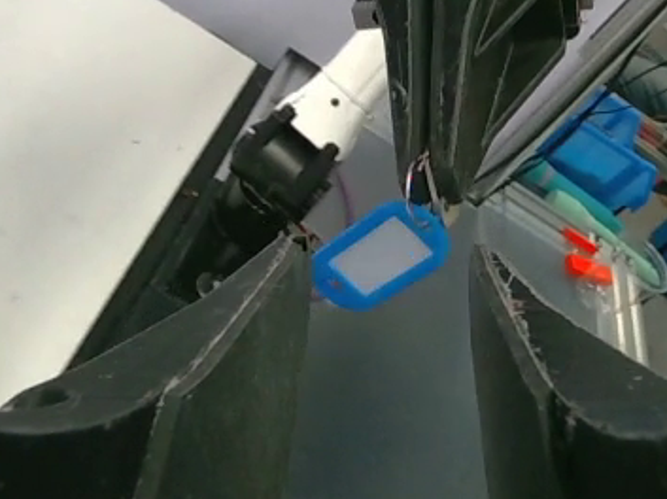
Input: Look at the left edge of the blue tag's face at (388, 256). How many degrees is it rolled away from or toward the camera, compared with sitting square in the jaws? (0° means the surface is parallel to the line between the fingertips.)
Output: Away from the camera by 4°.
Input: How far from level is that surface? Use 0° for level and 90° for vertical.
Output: 82°.
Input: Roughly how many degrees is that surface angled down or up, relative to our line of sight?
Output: Down by 36°.
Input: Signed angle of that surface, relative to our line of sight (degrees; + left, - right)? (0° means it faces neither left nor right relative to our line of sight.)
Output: 8
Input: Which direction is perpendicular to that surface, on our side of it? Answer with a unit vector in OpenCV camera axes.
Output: (-0.17, 0.57, -0.80)
